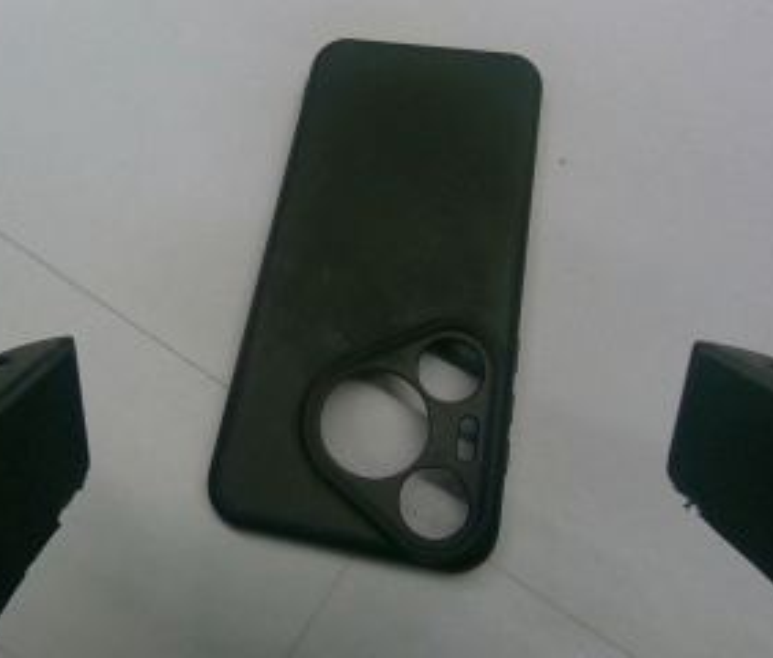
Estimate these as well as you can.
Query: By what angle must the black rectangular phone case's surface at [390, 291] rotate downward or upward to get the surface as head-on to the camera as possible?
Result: turn it down by 23 degrees
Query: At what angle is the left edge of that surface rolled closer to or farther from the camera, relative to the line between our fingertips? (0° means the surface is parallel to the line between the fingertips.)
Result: farther by 6 degrees
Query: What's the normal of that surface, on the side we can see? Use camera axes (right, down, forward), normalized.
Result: x=0.01, y=-0.34, z=-0.94
